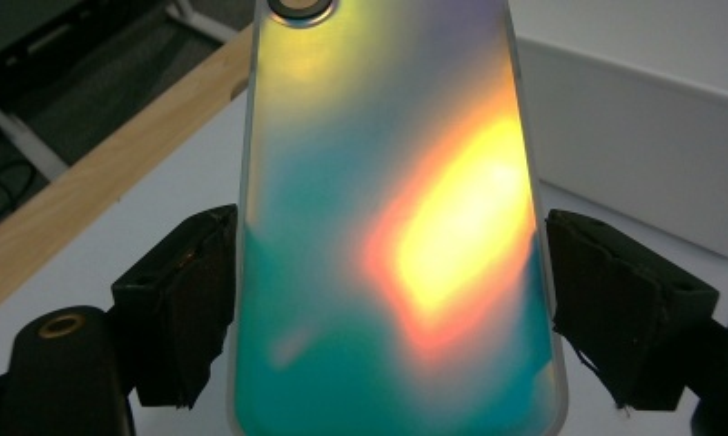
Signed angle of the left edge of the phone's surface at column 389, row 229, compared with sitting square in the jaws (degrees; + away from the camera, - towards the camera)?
4
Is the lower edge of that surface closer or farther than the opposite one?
Closer.
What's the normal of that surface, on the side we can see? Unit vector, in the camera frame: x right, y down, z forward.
(-0.04, -0.22, -0.98)
